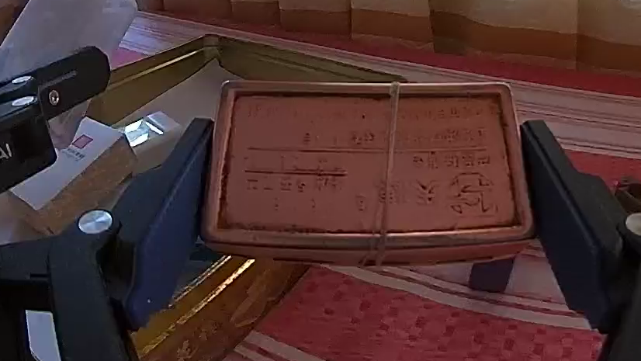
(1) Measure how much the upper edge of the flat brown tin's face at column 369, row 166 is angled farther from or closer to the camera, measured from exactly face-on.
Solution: 21 deg farther from the camera
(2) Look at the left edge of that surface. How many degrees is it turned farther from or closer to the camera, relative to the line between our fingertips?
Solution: 1 deg closer to the camera
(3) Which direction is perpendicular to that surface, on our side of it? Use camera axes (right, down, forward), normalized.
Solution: (-0.06, -0.32, -0.94)
